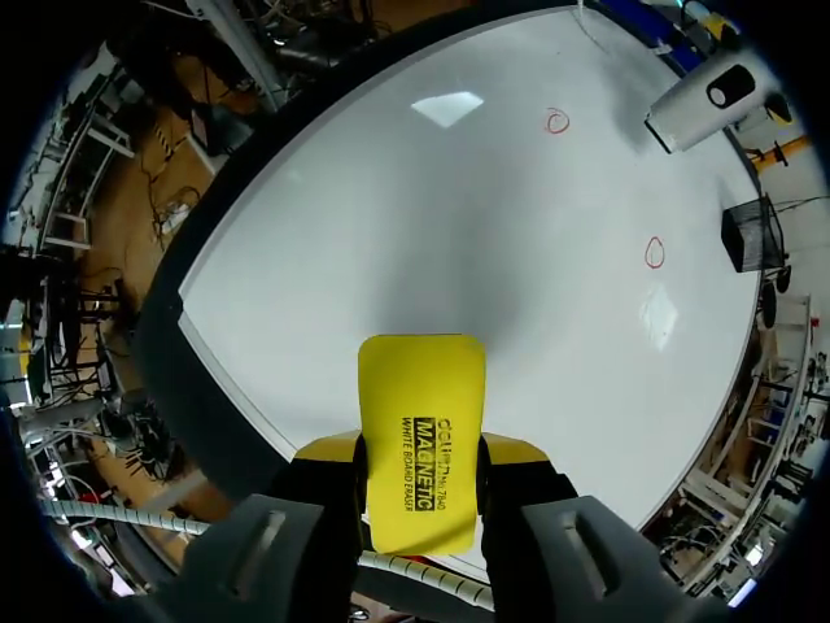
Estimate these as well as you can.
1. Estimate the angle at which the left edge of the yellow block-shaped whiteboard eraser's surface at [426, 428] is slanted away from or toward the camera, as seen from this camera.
Toward by 4°
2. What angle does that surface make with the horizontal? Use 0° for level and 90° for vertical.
6°
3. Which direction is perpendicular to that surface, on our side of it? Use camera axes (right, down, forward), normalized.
x=0.02, y=-0.10, z=-0.99
